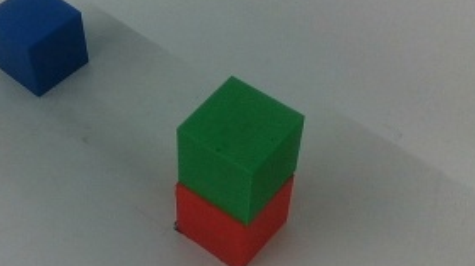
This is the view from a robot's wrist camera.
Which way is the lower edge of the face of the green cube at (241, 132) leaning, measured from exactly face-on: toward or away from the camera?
toward
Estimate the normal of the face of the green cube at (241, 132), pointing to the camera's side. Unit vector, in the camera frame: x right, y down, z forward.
(0.02, -0.58, -0.81)
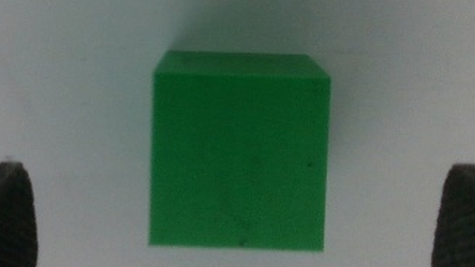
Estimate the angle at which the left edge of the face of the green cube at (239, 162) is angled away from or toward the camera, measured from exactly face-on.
toward by 3 degrees
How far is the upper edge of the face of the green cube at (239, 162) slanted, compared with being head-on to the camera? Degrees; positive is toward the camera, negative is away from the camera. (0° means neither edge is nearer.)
15
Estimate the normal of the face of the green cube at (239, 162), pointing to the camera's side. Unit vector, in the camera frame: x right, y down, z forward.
(0.05, 0.22, -0.97)
